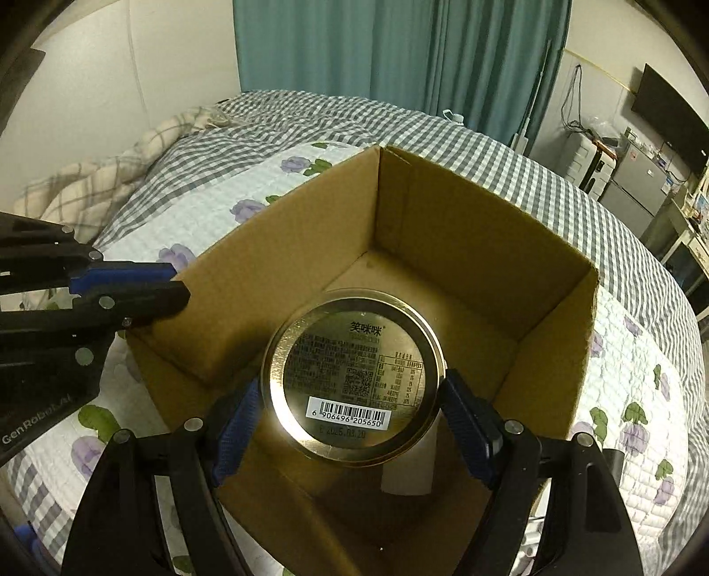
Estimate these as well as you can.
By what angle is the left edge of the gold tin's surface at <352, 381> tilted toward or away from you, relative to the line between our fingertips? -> 2° toward me
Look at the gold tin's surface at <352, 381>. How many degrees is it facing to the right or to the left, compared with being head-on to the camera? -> 2° to the right
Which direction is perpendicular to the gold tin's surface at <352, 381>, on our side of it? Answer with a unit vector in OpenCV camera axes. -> x=0.05, y=-0.25, z=-0.97
